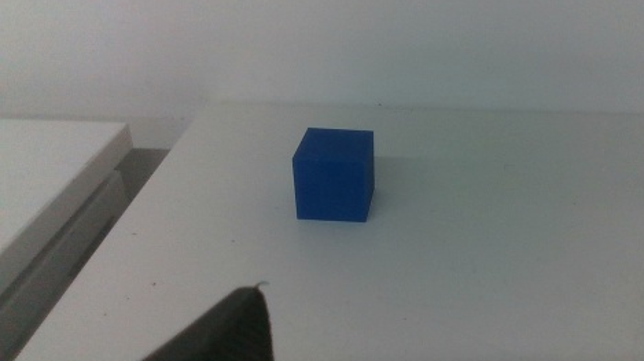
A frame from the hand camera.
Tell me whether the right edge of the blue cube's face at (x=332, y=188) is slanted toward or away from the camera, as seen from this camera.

toward the camera

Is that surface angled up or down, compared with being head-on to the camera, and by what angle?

34 degrees down

